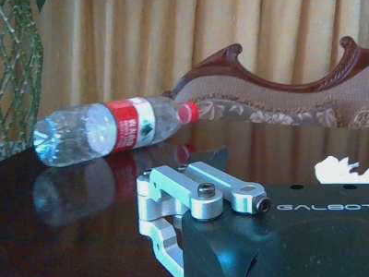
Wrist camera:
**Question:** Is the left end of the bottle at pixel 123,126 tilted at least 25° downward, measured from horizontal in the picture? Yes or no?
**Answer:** no

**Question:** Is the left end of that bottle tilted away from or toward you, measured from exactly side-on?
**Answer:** toward

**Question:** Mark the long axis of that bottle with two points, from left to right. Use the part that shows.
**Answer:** 34,148 and 198,108

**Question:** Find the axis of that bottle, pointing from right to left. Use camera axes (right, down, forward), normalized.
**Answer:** (-0.74, 0.23, -0.63)

